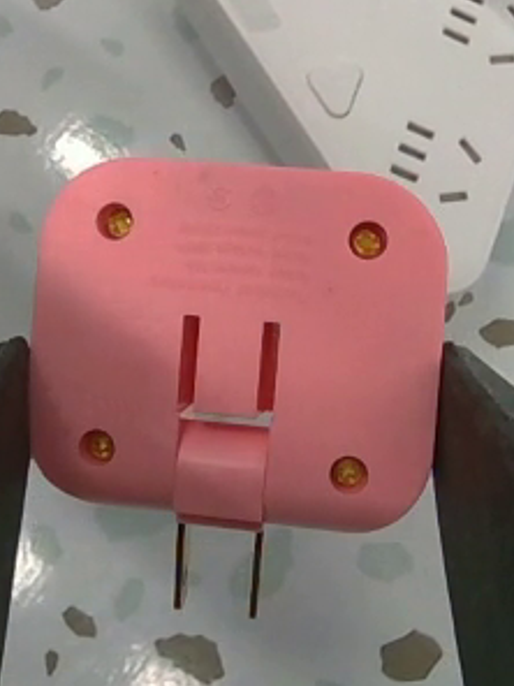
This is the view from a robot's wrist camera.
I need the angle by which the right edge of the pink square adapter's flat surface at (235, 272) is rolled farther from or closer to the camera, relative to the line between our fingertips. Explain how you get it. Normal (right, down, forward): (-0.11, 0.05, -0.99)
Line between the fingertips: (1.00, 0.00, 0.02)
Result: Closer by 7°.
